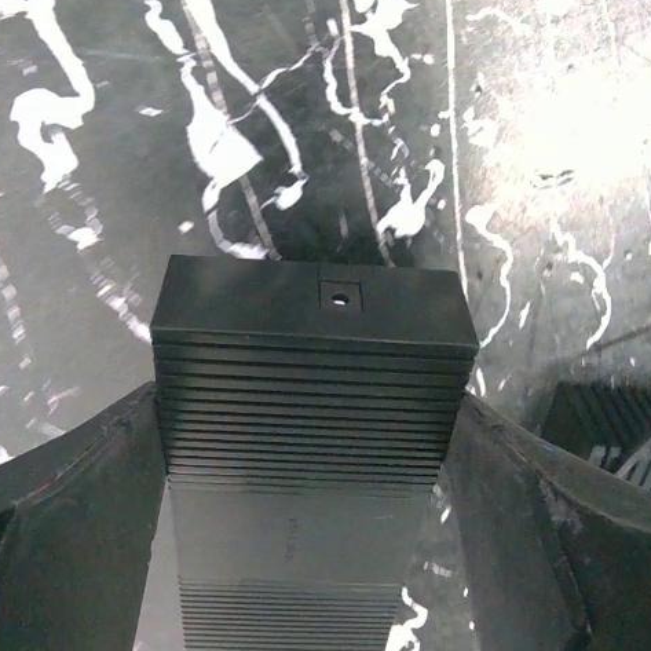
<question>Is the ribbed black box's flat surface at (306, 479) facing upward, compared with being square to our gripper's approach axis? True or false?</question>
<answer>true</answer>
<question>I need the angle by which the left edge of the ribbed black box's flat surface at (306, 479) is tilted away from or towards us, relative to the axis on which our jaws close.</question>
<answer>away by 1 deg</answer>
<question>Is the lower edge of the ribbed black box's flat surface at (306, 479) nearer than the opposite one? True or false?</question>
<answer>false</answer>
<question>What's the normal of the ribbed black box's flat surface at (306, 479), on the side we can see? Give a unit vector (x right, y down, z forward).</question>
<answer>(0.00, 0.58, -0.81)</answer>
